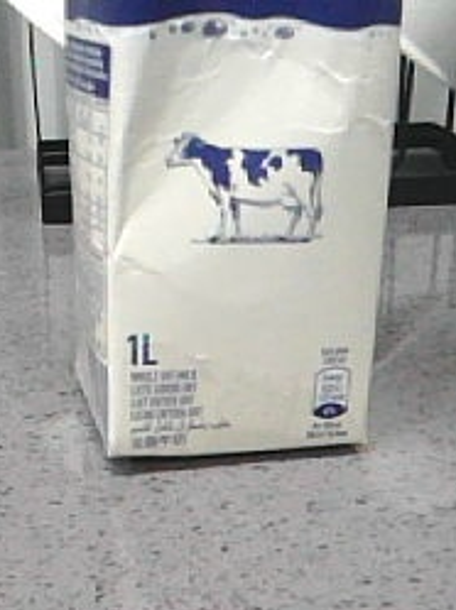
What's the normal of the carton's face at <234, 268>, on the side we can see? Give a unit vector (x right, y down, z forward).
(0.20, 0.29, -0.94)

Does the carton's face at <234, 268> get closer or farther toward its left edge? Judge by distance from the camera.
closer

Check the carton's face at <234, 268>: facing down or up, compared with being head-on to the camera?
down

